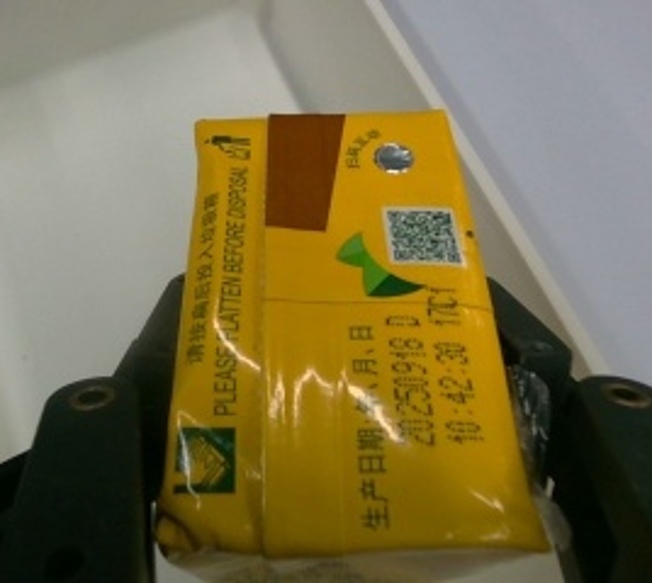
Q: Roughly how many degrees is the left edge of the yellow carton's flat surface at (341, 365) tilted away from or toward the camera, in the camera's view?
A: Toward the camera by 2°
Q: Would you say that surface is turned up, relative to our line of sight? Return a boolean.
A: True
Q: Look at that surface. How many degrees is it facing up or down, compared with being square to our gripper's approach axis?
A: Up by 44°
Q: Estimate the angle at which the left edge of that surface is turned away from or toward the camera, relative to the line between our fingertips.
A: Away from the camera by 3°
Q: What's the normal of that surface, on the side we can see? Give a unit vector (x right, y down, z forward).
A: [0.01, -0.44, -0.90]
